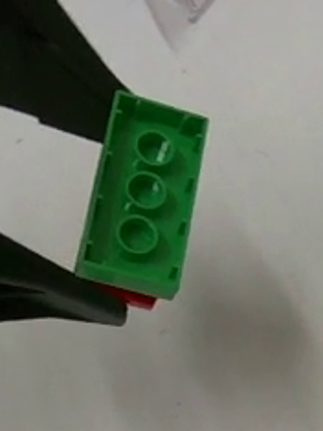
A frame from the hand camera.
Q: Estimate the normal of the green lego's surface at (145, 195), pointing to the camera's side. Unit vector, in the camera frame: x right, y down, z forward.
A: x=0.12, y=-0.52, z=-0.84
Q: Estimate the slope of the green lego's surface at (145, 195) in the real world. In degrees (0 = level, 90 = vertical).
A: 49 deg
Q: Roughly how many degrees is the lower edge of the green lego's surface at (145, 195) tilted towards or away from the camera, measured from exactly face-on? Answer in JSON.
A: {"direction": "towards", "degrees": 33}
